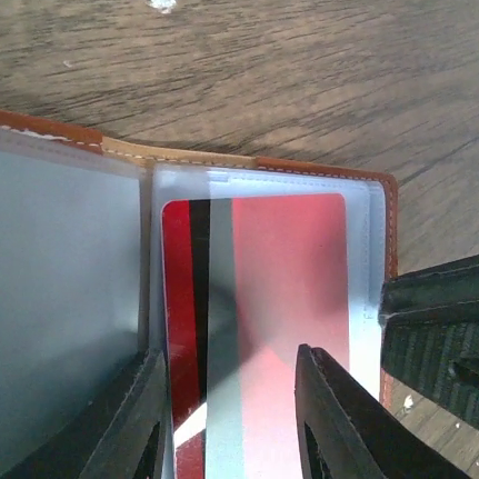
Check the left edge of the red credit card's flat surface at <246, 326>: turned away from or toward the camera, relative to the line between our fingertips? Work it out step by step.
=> Normal (right, down, forward): [0.55, 0.03, -0.84]
Line between the fingertips: [1.00, -0.01, 0.02]
Result: toward
